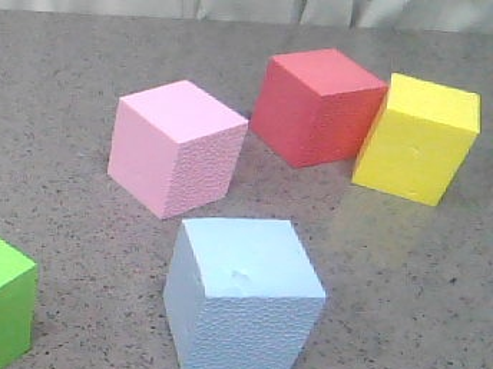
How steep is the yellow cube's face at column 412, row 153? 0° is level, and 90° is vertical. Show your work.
Normal (right, down, forward): x=-0.21, y=0.51, z=-0.83
Up: x=0.24, y=-0.82, z=-0.52
Result: 88°
